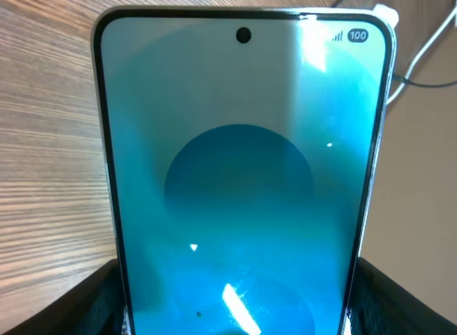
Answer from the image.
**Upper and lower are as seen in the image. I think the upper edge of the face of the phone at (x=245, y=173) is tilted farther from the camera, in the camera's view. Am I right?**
No

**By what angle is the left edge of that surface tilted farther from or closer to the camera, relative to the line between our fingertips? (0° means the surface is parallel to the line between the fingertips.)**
1° closer to the camera

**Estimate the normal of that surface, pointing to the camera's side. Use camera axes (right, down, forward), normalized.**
x=-0.01, y=0.33, z=-0.95

